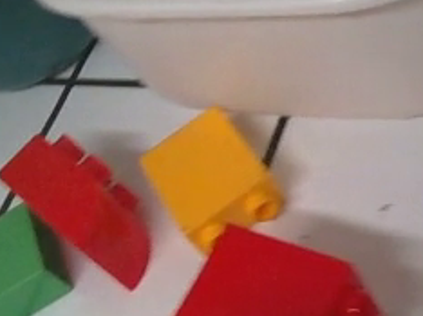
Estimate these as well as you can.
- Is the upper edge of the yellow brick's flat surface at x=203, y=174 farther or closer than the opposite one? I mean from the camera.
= Farther.
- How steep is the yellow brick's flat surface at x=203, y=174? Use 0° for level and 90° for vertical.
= 1°.
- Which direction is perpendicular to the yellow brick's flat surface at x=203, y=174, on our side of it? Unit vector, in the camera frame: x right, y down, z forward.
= x=-0.42, y=-0.55, z=-0.72
